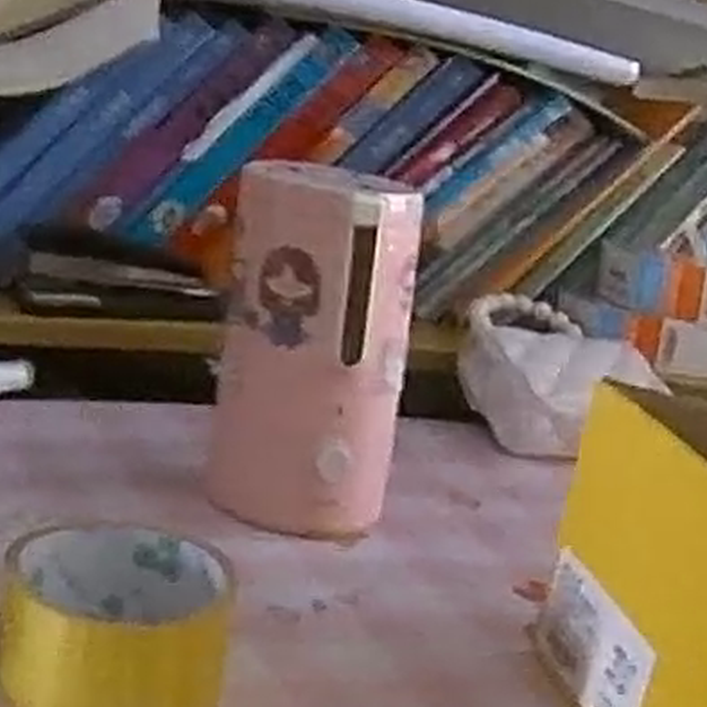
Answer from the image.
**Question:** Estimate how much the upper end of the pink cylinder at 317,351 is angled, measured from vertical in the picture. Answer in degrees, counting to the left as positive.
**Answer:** -7

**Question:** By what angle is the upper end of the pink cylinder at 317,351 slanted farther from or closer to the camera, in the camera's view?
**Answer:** 14 degrees closer

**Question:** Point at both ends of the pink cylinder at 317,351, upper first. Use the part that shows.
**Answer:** 338,168 and 291,534

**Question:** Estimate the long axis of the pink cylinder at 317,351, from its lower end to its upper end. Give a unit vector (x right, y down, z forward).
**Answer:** [0.16, -0.96, -0.23]

